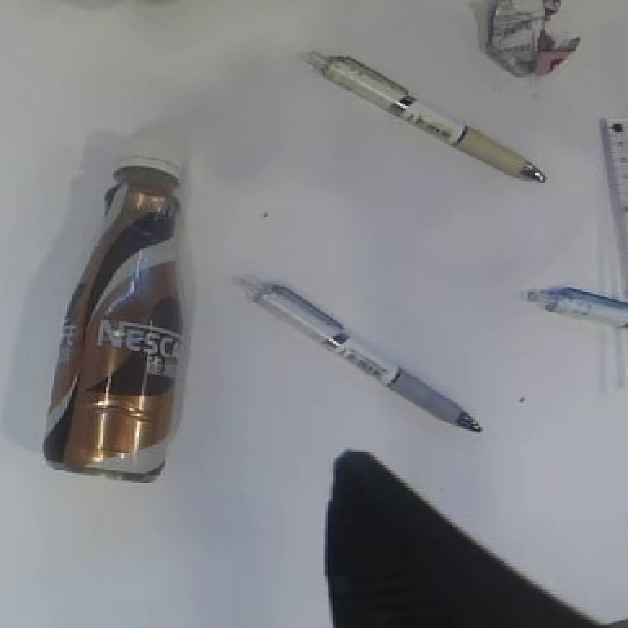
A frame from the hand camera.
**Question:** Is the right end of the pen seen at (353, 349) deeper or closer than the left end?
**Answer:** deeper

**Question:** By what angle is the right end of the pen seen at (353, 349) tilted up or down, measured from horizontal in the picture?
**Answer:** down by 33°

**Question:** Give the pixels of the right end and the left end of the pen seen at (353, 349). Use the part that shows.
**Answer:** (479, 432) and (239, 274)

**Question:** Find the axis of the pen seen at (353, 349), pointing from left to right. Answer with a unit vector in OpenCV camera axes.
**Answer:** [0.81, 0.55, 0.22]

